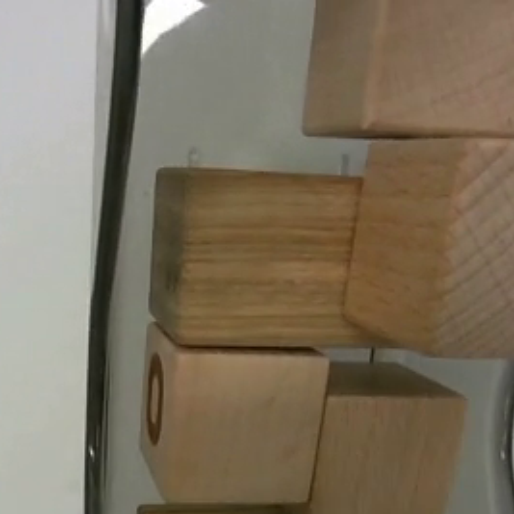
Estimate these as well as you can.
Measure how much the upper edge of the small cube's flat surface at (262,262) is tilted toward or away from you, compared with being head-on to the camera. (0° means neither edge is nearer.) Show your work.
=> Normal (right, down, forward): x=0.19, y=0.02, z=-0.98
Result: 2 degrees toward
